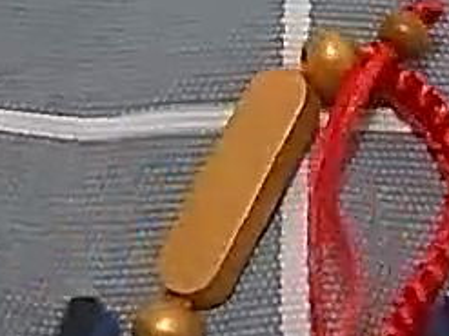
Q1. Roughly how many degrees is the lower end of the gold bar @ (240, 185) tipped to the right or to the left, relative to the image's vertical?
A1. to the left by 28°

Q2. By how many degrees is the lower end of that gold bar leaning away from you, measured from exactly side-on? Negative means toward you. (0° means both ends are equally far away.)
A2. -21

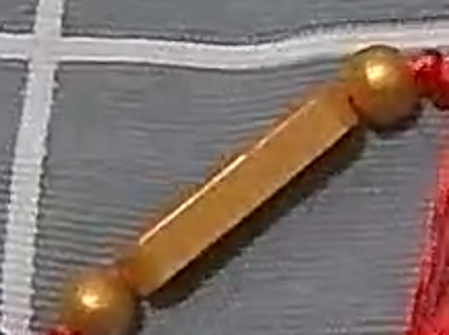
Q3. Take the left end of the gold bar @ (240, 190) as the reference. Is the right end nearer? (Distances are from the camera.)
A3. no

